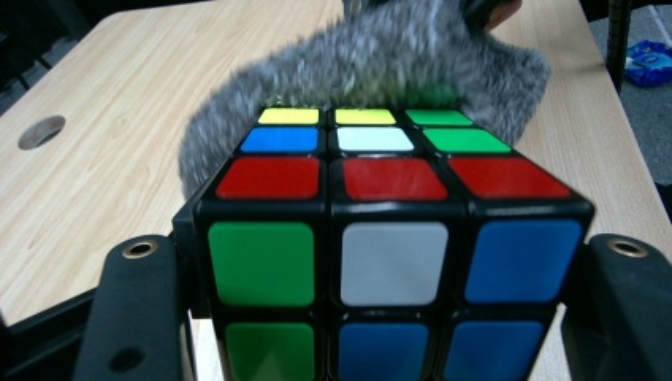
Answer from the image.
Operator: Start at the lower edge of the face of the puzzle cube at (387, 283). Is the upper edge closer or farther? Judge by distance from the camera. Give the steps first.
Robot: Normal (right, down, forward): (-0.01, 0.43, -0.90)
Result: closer
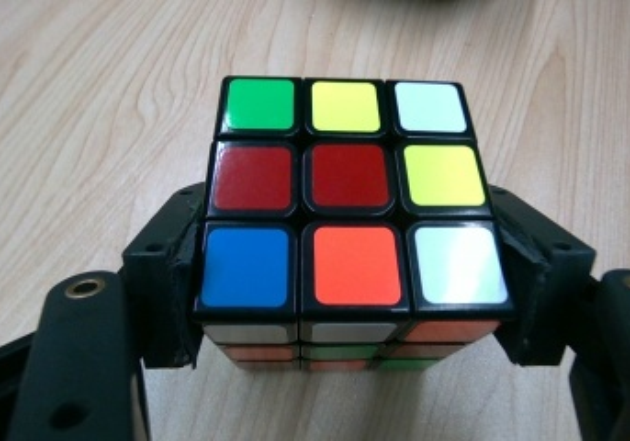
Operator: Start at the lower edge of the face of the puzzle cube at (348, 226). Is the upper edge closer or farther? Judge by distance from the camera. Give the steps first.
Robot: Normal (right, down, forward): (0.02, -0.45, -0.89)
Result: farther
